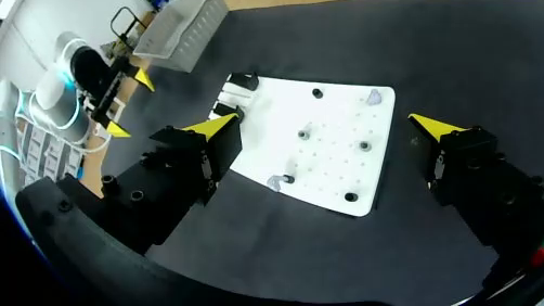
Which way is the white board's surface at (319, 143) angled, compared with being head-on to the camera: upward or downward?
Upward
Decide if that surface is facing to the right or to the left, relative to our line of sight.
To the left
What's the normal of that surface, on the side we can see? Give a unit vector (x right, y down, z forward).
(-0.55, -0.25, -0.79)
